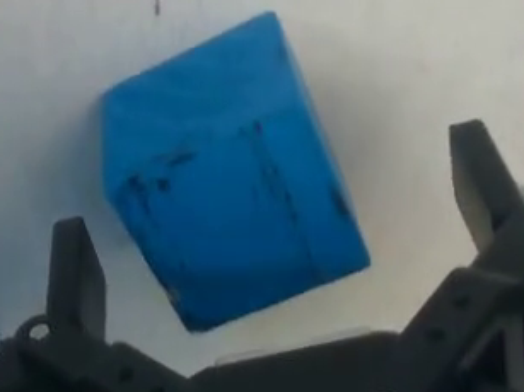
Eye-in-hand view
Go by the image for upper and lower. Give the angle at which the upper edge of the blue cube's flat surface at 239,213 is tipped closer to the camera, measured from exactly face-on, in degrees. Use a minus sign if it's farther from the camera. 30
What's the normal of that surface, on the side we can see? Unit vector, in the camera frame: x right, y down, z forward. (0.09, 0.49, -0.87)
